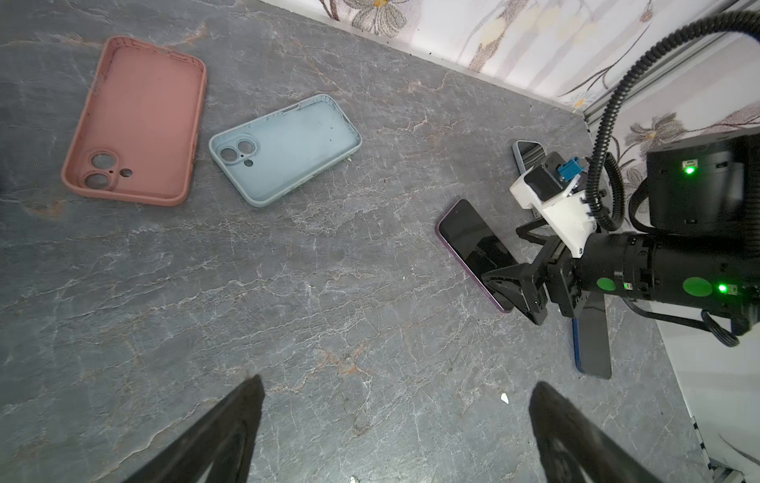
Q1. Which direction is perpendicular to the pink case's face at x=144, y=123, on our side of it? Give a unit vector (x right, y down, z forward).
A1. [0.36, -0.30, -0.88]

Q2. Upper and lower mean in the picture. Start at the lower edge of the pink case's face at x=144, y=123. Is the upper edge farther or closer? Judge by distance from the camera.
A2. Farther

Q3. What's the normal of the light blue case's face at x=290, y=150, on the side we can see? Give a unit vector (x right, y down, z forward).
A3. [0.39, -0.29, -0.88]

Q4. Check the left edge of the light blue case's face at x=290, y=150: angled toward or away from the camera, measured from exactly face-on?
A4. Toward

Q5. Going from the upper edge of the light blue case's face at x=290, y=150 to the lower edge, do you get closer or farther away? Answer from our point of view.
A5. Closer

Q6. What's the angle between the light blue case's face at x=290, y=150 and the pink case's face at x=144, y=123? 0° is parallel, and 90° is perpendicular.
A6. 2°

